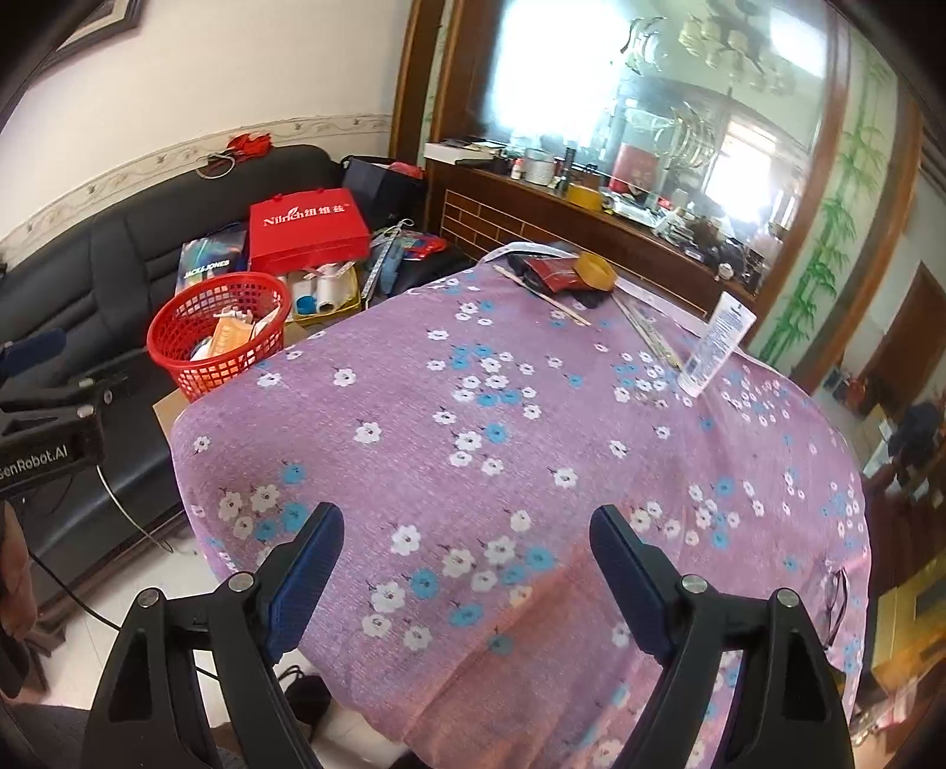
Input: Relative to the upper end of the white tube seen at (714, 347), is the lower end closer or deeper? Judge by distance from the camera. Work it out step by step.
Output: Ends: lower (684, 391); upper (741, 303)
Axis, upper to lower (right, down, forward): x=-0.26, y=0.75, z=0.61
Result: deeper
